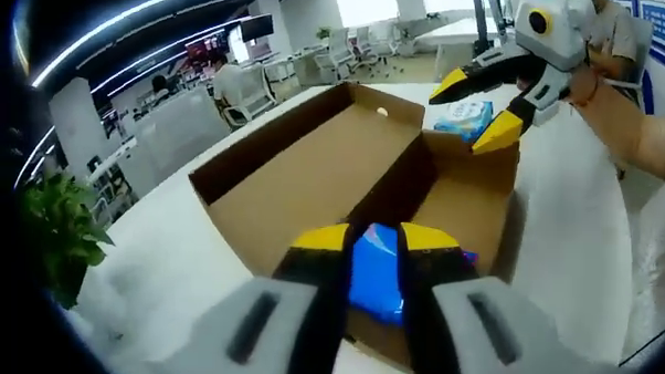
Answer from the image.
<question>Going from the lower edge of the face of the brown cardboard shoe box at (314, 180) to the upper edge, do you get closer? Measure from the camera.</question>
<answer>No.</answer>
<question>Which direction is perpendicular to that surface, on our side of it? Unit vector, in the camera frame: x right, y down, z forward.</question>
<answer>(-0.06, -0.61, -0.79)</answer>
